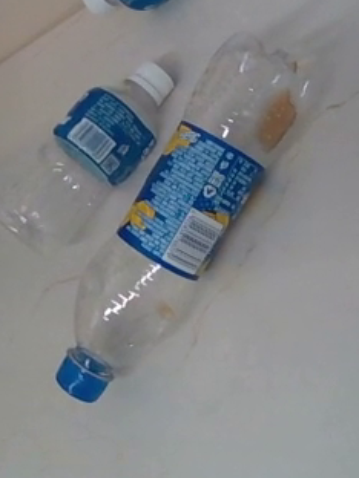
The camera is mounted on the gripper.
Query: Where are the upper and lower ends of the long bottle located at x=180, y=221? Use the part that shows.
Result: x=275, y=48 and x=81, y=401
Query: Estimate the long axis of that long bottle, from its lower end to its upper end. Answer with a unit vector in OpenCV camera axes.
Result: x=0.47, y=-0.86, z=-0.20
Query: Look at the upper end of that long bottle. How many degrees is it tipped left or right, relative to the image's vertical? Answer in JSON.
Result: {"direction": "right", "degrees": 29}
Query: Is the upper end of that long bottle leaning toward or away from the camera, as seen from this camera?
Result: toward
